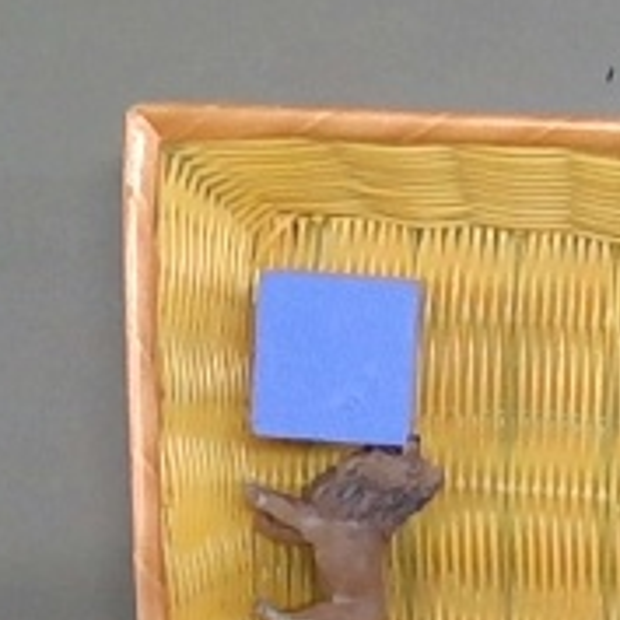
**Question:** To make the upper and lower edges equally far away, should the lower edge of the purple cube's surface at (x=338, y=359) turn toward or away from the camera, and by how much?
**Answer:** 0 deg

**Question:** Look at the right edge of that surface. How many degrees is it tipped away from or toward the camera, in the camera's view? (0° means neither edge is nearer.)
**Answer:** Toward the camera by 5 deg

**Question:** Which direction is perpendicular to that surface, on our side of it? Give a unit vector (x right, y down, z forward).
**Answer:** [-0.11, -0.04, -0.99]

